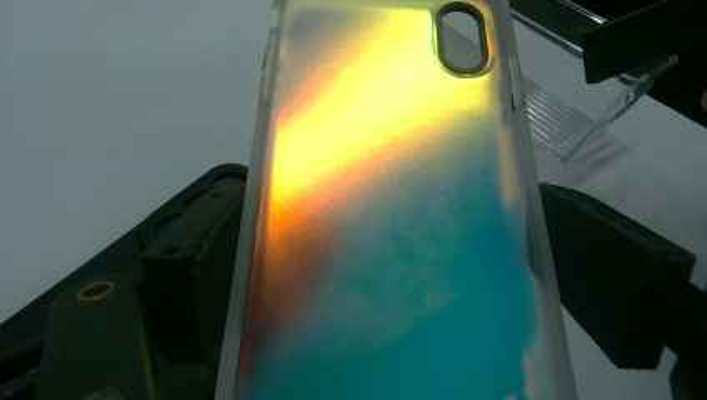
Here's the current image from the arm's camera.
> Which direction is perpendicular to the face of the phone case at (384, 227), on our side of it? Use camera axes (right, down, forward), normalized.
(0.00, -0.26, -0.97)
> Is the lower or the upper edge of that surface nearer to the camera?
the lower edge
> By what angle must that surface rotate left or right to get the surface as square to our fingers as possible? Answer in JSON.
{"turn": "none", "degrees": 0}
